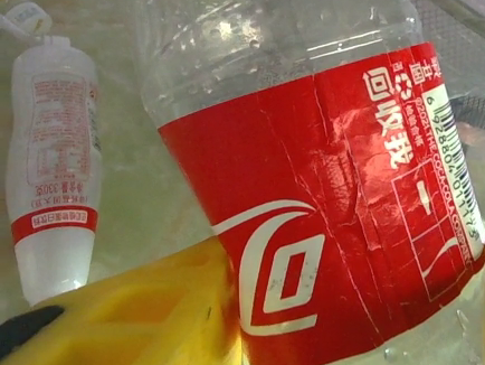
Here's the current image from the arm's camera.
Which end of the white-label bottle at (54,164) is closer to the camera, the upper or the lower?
The lower end.
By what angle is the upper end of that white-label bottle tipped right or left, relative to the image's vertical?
0°.
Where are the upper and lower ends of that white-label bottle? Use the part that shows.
(54,36) and (53,300)
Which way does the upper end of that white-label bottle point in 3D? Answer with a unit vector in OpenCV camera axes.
[-0.19, -0.93, 0.32]
